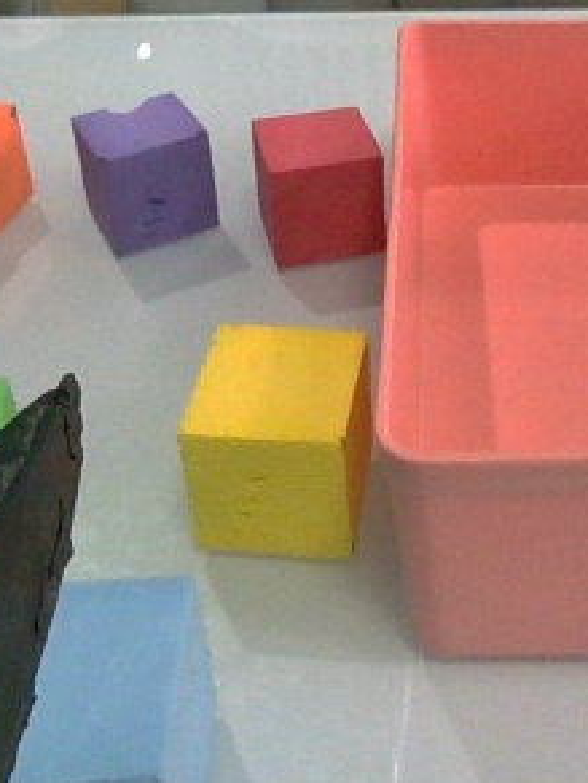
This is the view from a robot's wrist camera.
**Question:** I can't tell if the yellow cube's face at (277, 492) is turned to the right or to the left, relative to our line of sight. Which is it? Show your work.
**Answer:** Normal (right, down, forward): [-0.19, 0.68, -0.71]
Result: to the left

